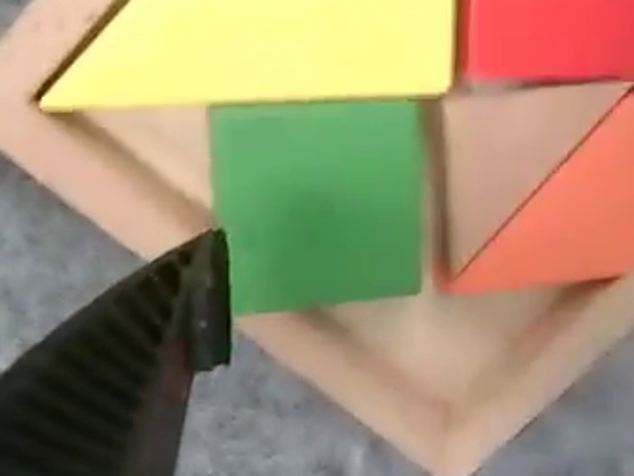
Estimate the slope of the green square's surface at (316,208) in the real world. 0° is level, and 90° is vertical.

3 deg

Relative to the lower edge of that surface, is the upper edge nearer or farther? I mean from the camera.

Nearer

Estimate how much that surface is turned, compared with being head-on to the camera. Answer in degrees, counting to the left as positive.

-8

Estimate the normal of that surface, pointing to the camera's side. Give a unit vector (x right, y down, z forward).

(0.12, 0.38, -0.92)

